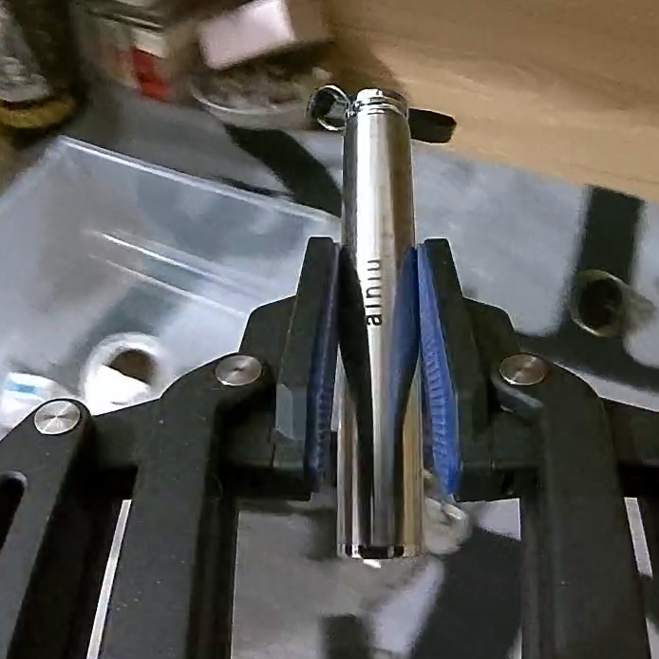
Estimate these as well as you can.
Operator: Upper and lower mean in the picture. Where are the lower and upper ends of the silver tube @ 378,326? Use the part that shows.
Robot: 379,558 and 376,90
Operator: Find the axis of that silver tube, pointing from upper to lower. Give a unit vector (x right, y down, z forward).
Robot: x=-0.03, y=0.96, z=-0.27
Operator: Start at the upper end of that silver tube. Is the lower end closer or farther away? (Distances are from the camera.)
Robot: Closer
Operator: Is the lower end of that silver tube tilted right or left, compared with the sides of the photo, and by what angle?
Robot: 0°
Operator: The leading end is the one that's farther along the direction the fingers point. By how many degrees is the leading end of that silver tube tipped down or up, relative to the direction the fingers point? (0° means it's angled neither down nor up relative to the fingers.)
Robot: 39° up
